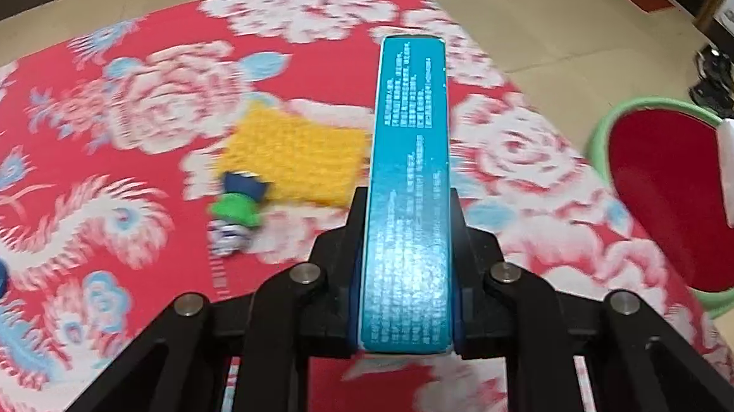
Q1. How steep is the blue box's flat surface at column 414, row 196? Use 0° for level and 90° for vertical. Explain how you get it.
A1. Normal (right, down, forward): [-0.09, -0.34, -0.93]
Up: [0.06, -0.46, -0.88]
Result: 11 degrees

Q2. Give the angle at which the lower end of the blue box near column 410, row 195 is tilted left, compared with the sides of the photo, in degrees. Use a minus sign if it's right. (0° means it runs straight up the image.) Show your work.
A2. Ends: lower column 402, row 354; upper column 417, row 35
Result: 3

